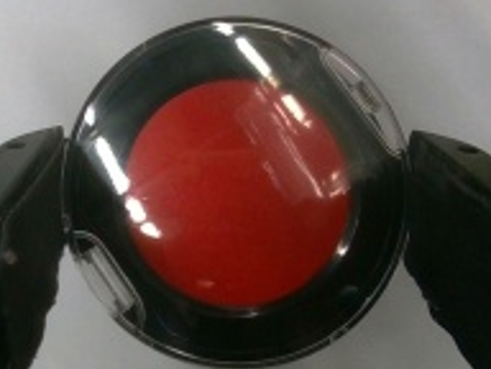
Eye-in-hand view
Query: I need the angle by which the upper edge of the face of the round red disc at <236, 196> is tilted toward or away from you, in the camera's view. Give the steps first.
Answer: Normal (right, down, forward): [0.11, -0.03, -0.99]
Result: Away from me by 1 deg.
